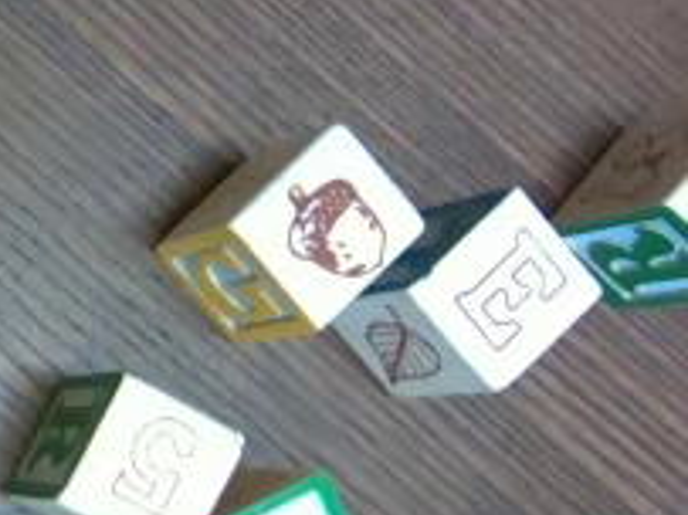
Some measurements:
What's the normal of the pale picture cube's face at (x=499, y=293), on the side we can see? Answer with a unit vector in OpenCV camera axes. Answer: (0.58, -0.10, -0.81)
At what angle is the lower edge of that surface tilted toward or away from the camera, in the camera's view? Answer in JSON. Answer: {"direction": "toward", "degrees": 5}
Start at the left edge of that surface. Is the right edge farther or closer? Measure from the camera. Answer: Farther.
